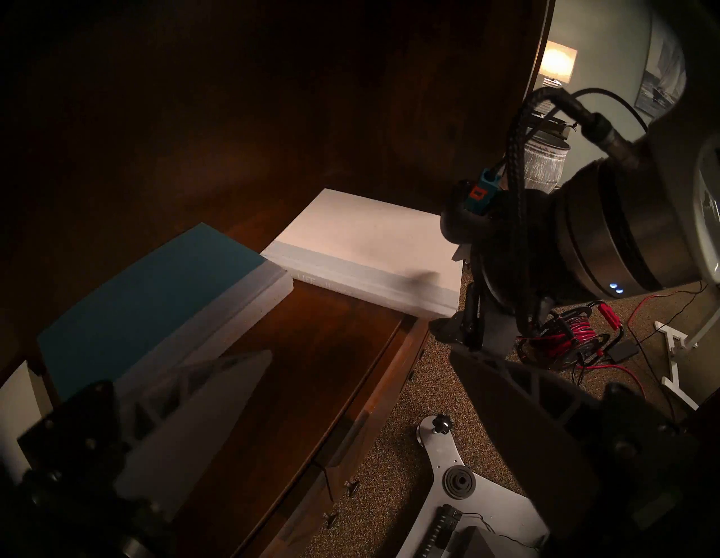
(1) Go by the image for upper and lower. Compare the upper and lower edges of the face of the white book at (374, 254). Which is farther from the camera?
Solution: The upper edge
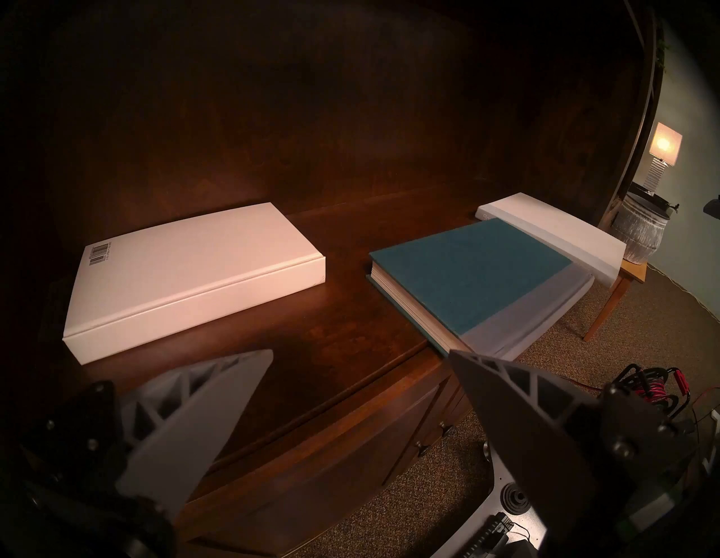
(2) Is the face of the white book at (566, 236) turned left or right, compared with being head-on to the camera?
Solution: Right
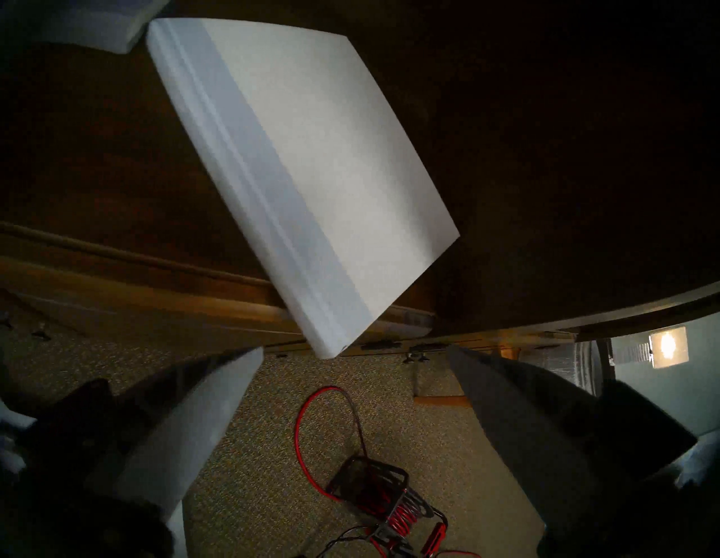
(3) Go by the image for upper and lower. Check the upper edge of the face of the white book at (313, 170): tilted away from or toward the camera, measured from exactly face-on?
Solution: Away from the camera
